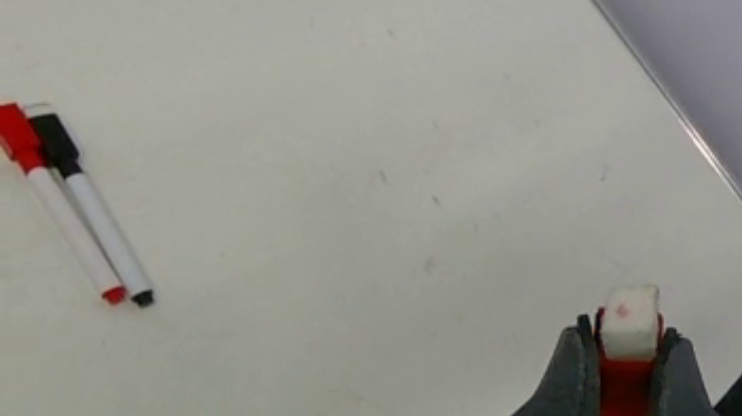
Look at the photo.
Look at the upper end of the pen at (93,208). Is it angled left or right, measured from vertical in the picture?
left

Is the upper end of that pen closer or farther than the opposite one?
farther

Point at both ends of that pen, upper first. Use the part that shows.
(33,105) and (148,305)

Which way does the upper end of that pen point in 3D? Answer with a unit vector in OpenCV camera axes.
(-0.47, -0.85, 0.23)

